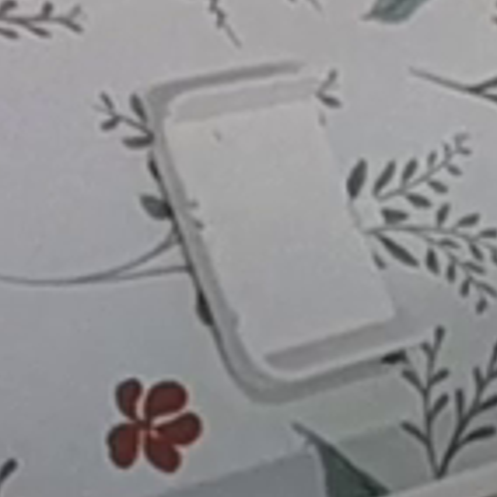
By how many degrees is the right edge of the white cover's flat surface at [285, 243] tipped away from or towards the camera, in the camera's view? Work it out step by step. Normal (right, down, forward): (0.40, -0.37, -0.84)
Result: away by 28°
